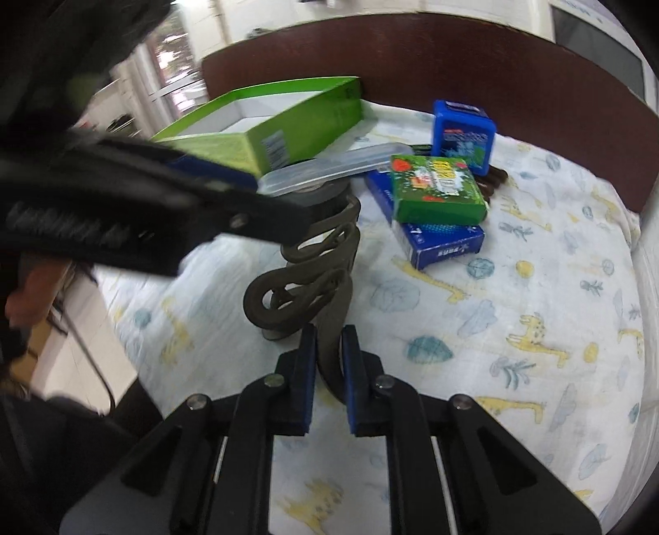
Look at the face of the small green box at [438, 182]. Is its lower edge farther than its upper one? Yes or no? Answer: no
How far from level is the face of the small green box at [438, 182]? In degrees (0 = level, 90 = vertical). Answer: 1 degree
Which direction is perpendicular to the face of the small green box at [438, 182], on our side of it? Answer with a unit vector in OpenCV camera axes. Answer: x=-0.14, y=-0.59, z=-0.80
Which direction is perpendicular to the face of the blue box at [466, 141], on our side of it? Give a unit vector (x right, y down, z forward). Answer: x=-0.34, y=0.73, z=-0.60
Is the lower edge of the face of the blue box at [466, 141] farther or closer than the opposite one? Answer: farther
